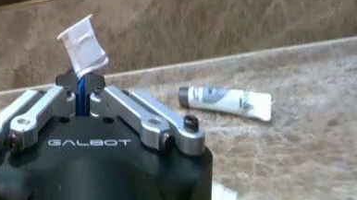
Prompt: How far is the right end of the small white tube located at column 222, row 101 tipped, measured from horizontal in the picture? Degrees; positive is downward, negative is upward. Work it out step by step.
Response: Ends: right column 271, row 109; left column 179, row 93
Result: 9

